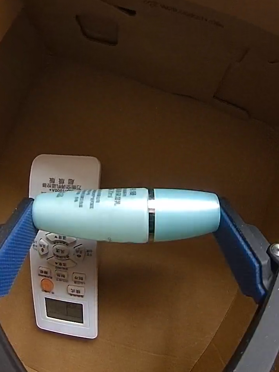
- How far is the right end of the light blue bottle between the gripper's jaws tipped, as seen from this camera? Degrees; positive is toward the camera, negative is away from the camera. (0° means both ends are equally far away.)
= 4
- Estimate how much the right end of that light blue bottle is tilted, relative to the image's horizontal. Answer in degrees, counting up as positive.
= -1
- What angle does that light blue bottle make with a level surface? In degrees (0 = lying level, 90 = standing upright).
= 1 degree.
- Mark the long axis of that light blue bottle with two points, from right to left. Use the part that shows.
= [221, 213] and [31, 211]
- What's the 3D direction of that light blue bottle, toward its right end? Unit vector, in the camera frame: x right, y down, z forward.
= x=1.00, y=0.00, z=0.00
